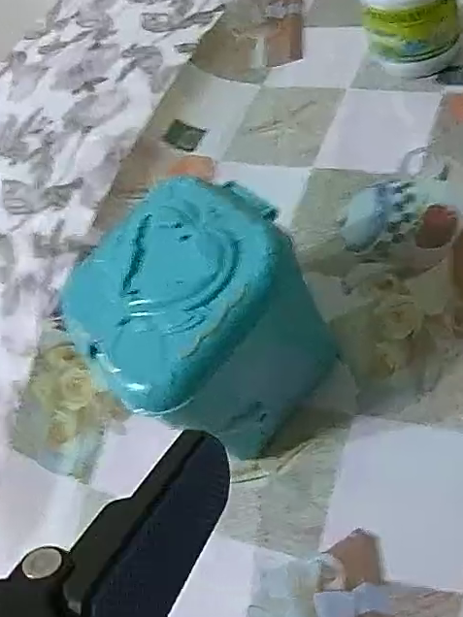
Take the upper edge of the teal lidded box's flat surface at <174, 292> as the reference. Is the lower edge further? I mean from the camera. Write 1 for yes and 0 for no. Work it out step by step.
Normal (right, down, forward): x=-0.37, y=-0.43, z=-0.82
Result: 0

